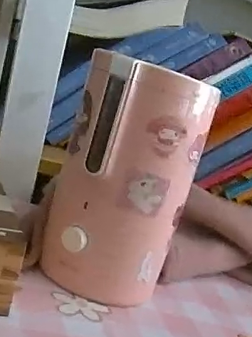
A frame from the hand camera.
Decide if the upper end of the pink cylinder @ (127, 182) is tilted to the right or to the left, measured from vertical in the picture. Right.
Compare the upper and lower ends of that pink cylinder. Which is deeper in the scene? Lower.
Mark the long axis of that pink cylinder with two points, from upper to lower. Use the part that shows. (162, 67) and (89, 299)
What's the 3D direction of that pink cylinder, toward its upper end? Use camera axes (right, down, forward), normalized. x=0.30, y=-0.93, z=-0.20
